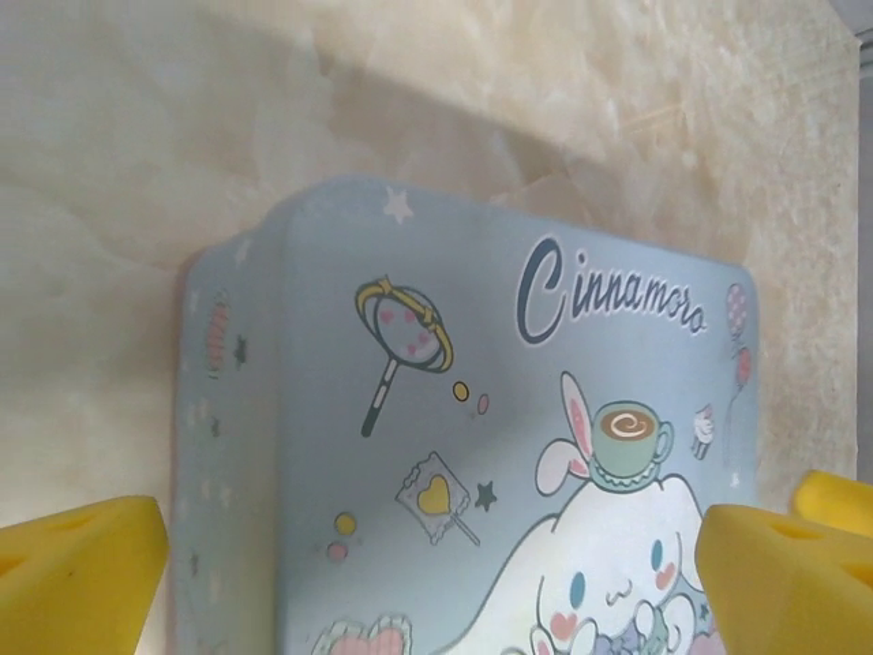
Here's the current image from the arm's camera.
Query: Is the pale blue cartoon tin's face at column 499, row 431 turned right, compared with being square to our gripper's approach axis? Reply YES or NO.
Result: YES
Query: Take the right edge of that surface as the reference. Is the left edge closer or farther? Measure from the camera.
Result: Closer
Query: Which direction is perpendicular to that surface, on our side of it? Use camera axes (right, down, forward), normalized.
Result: (0.63, 0.00, -0.78)
